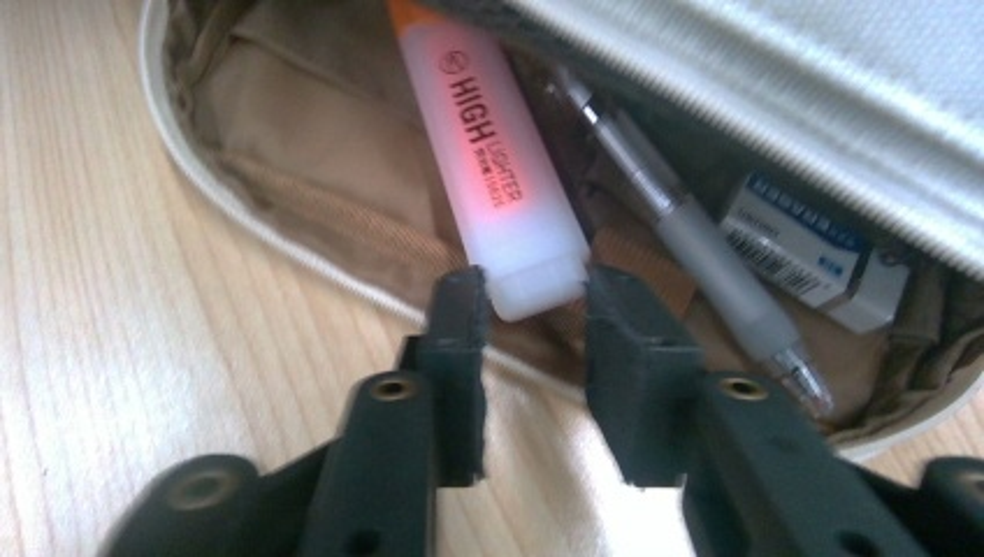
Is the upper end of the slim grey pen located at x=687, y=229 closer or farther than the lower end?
farther

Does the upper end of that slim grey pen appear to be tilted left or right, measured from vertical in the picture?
left

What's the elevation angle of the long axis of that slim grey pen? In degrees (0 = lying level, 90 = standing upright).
1°

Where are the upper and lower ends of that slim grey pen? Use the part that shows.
x=562, y=64 and x=826, y=413

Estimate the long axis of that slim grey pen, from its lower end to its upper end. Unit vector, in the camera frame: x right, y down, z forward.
[-0.49, -0.82, 0.29]

